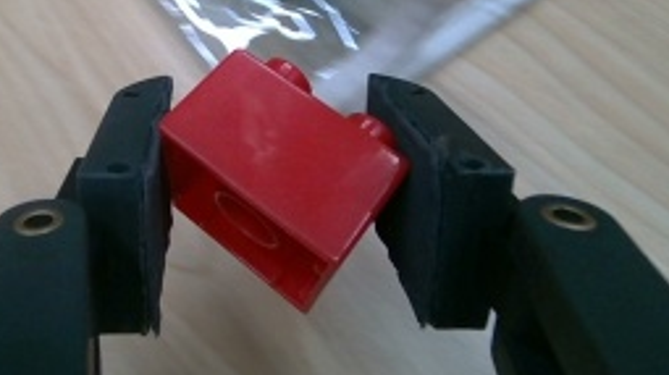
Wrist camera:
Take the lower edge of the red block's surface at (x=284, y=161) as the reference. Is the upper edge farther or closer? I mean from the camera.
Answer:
farther
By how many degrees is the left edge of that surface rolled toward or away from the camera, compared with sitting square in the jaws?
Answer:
2 deg toward
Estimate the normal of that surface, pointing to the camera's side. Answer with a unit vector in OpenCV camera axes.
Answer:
x=0.21, y=-0.40, z=-0.89
